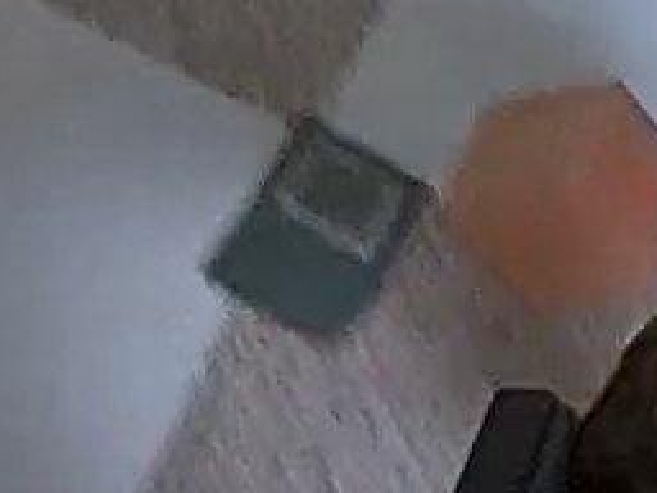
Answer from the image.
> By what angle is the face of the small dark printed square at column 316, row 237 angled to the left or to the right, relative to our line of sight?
4 deg to the left
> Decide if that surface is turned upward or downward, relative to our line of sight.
upward
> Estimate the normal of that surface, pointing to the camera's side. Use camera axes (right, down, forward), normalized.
[-0.06, -0.27, -0.96]
